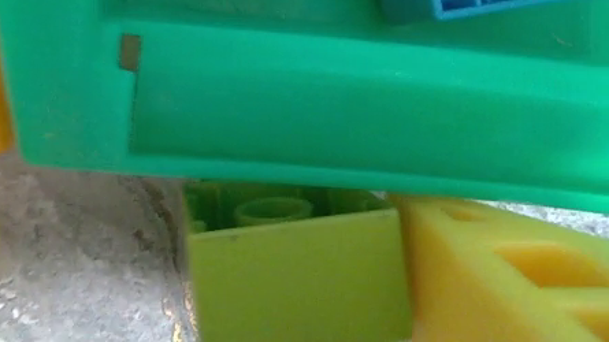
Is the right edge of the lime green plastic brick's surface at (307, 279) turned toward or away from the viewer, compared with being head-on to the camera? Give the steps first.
Normal (right, down, forward): (0.26, 0.24, -0.93)
Result: Away from the viewer.
